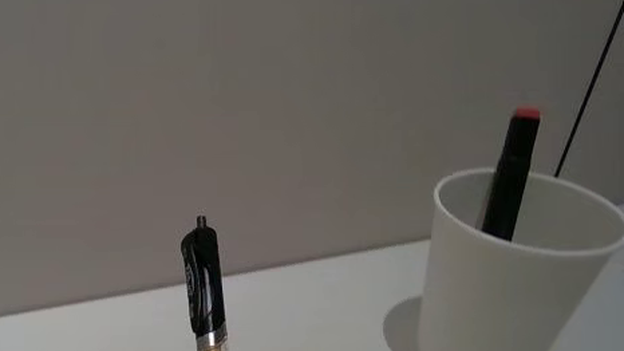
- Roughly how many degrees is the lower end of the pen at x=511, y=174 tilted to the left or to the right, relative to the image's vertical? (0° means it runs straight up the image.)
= To the left by 14 degrees.
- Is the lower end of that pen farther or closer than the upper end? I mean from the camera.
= Closer.
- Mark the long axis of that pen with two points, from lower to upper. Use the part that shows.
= x=495, y=237 and x=528, y=108
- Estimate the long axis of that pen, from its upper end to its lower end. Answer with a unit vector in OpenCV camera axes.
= x=-0.23, y=0.97, z=-0.12
